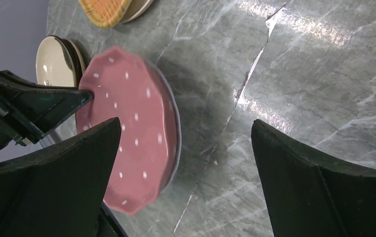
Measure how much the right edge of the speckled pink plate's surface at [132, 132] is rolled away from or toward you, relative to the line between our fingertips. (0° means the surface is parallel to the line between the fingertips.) 40 degrees toward me
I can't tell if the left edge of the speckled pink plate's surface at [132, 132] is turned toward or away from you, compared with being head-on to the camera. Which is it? Away from me
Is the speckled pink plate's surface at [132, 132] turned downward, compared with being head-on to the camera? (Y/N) Y
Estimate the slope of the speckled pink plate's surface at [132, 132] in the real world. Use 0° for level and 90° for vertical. 2 degrees
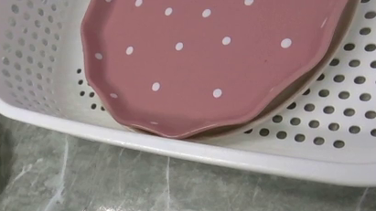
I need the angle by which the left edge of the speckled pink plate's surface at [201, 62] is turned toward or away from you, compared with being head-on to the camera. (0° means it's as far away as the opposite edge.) 20 degrees away from me
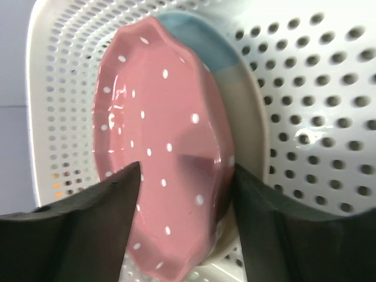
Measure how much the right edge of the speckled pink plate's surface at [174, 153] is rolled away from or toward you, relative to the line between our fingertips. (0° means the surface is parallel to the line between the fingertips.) 52 degrees toward me
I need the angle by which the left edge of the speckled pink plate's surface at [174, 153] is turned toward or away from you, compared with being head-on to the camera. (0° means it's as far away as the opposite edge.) 57 degrees away from me
